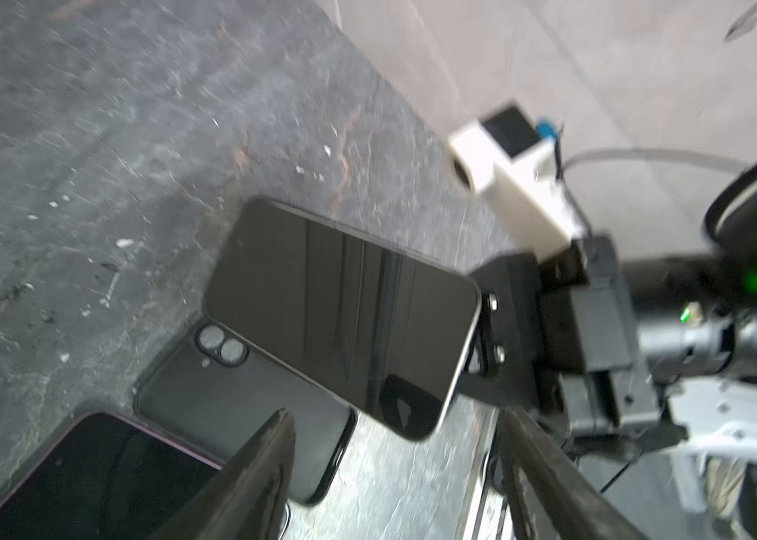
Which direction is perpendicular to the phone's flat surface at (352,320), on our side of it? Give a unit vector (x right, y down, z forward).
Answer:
x=-0.30, y=-0.18, z=-0.94
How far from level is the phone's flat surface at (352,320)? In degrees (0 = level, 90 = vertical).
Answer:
47°
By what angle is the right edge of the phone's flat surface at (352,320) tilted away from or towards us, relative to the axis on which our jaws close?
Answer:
15° towards
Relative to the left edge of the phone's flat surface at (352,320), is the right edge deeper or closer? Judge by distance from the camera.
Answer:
closer
